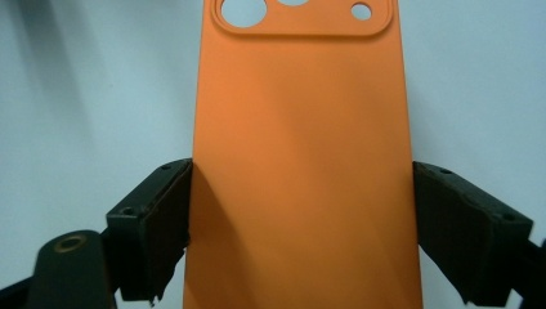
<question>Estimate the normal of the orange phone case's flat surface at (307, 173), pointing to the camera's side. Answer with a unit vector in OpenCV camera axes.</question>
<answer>x=-0.01, y=-0.19, z=-0.98</answer>
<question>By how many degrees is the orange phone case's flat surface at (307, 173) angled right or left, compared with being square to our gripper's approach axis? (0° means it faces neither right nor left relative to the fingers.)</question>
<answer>left by 1 degree</answer>
